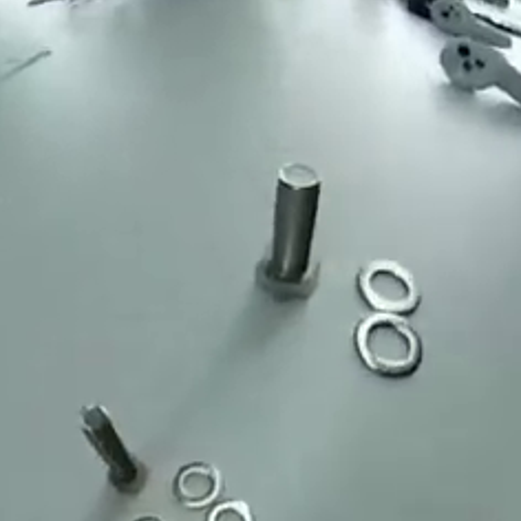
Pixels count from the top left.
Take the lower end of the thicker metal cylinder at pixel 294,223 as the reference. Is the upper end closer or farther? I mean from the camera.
closer

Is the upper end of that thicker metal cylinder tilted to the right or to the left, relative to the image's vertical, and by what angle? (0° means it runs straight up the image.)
8° right

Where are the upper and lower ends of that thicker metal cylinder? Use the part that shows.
301,164 and 285,282

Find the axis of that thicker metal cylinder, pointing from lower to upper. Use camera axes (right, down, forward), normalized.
(0.07, -0.72, -0.69)

